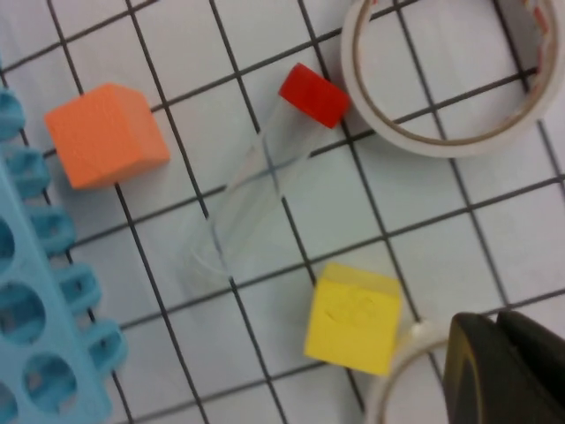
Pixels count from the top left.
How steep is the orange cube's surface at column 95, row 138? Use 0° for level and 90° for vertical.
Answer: 1 deg
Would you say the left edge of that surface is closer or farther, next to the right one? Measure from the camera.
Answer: Farther
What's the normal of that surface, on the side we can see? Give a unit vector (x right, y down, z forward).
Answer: (-0.21, 0.05, -0.98)
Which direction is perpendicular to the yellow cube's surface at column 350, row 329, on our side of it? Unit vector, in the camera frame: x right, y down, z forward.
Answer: (-0.21, 0.05, -0.98)
